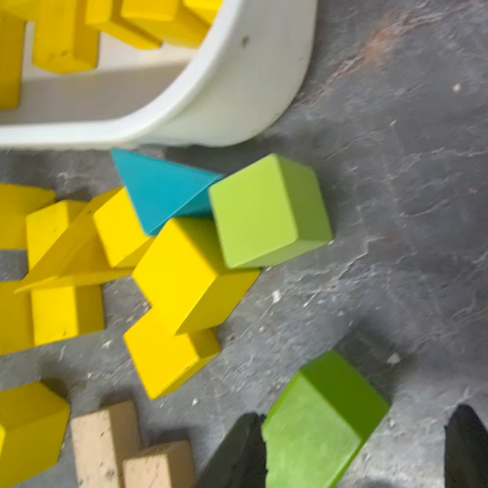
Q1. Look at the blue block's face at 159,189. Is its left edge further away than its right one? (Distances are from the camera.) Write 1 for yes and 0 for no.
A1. 1

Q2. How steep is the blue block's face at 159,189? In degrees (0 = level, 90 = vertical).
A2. 0°

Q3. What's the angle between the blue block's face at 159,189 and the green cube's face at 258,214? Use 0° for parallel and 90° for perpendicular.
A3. 1°

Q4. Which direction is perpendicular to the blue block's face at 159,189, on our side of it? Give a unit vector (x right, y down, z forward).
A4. [-0.57, -0.02, -0.82]

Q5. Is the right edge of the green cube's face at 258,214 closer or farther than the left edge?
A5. Closer

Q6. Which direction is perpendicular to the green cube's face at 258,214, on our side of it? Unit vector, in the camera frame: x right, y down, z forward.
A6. [-0.57, -0.01, -0.82]

